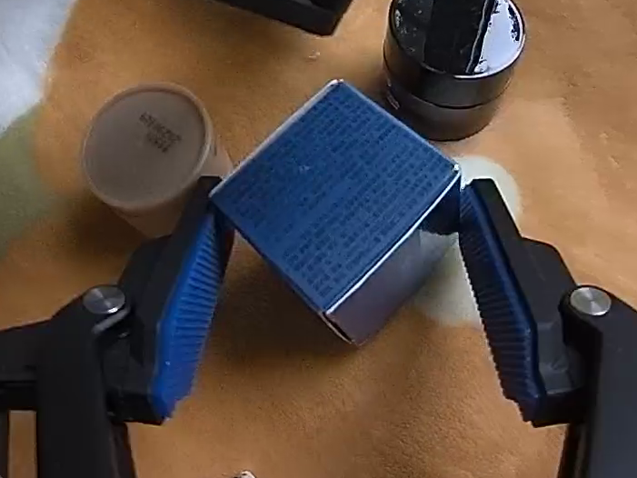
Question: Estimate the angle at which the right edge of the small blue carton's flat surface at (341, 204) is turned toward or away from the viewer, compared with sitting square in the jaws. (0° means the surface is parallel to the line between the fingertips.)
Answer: 9 degrees toward

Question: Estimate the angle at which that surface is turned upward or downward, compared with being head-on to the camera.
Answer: 23 degrees up

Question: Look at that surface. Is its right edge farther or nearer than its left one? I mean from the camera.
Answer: nearer

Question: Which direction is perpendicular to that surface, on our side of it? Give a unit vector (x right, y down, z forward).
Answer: x=-0.20, y=-0.32, z=-0.93

